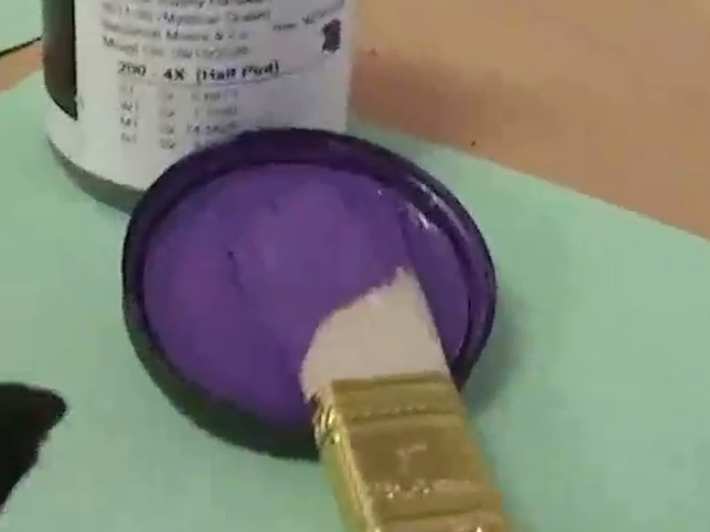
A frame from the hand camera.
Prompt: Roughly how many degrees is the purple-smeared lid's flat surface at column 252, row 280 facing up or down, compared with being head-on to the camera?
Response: up by 39 degrees

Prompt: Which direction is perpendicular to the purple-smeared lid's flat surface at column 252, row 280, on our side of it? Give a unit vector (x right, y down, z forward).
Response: [0.05, -0.64, -0.77]

